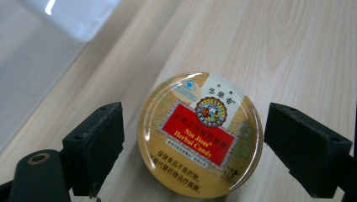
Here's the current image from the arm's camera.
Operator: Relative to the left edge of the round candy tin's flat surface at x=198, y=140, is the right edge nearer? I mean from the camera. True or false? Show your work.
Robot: Normal (right, down, forward): [0.07, -0.34, -0.94]
Result: false
